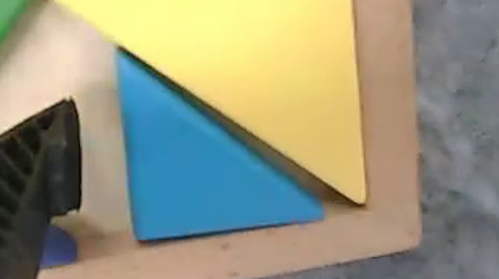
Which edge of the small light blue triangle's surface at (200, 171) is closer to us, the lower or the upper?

upper

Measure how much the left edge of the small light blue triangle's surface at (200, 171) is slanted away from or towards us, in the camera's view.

towards by 8 degrees

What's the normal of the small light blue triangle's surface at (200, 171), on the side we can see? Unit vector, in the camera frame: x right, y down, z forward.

[0.19, 0.34, -0.92]

